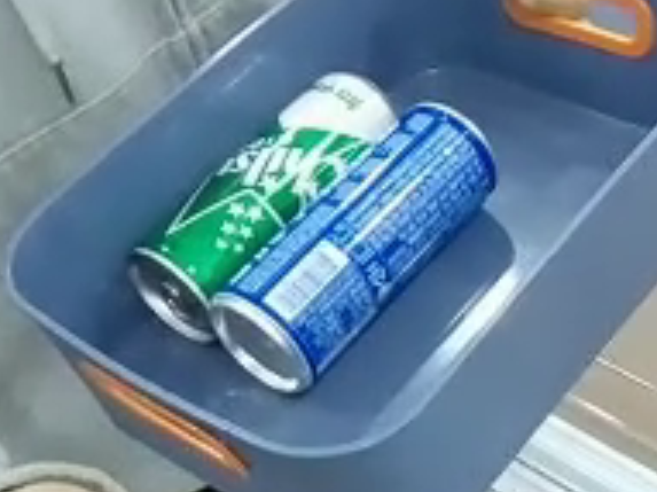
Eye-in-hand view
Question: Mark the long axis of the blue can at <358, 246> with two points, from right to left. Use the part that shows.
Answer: <477, 129> and <241, 365>

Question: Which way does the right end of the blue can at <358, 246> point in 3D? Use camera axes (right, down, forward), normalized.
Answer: [0.63, -0.63, 0.46]

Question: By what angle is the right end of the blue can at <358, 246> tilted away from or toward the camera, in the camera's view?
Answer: 29° away from the camera

